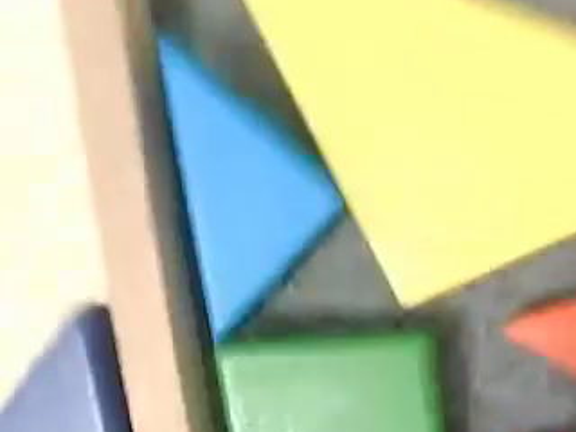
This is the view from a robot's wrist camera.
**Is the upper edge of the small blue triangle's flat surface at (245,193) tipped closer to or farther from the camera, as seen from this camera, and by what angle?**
closer to the camera by 2°

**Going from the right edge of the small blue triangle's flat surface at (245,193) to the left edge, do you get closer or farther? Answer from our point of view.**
farther

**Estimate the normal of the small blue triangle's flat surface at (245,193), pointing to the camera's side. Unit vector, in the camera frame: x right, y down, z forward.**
x=-0.35, y=0.06, z=-0.93

